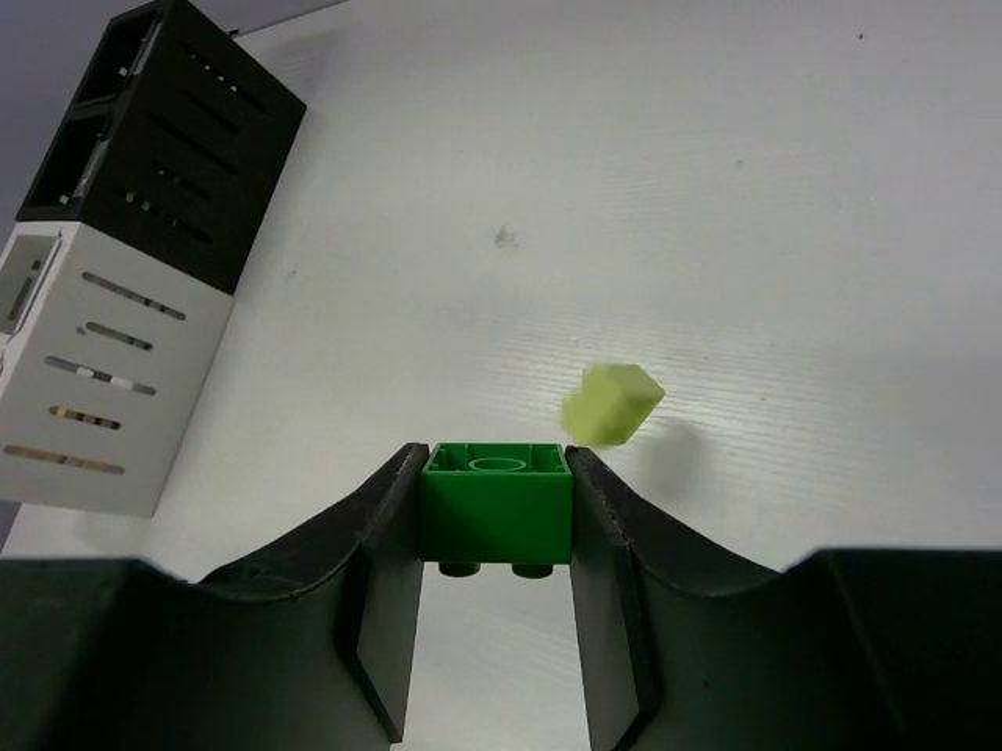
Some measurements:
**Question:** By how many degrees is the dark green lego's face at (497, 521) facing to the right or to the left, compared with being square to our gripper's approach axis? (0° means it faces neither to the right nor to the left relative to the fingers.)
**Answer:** To the left by 2 degrees

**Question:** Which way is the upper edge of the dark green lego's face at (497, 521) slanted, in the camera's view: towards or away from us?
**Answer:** Towards us

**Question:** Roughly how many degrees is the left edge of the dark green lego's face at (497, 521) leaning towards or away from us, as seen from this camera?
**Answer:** Away from us by 3 degrees

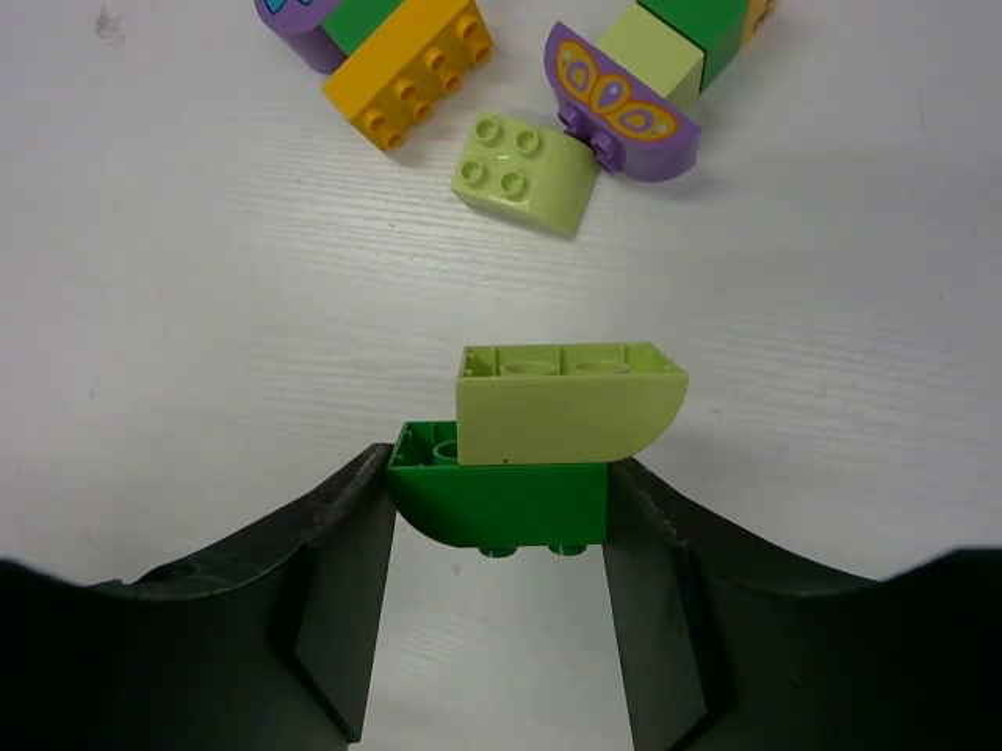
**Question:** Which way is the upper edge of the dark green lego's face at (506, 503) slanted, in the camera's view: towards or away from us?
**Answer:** Towards us

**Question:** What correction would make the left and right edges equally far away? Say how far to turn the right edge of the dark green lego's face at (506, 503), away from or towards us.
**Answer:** 0 degrees

